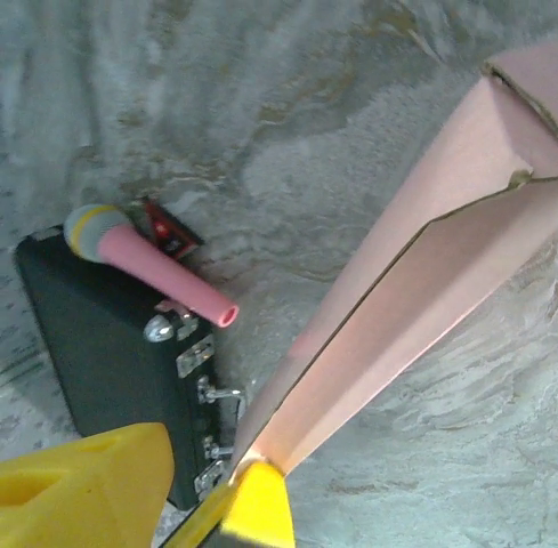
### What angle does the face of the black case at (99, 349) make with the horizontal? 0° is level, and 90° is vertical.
0°

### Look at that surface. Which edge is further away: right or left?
left

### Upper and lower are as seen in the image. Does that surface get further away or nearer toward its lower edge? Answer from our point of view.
further away

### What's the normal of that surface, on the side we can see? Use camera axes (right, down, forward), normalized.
(-0.61, 0.43, -0.66)

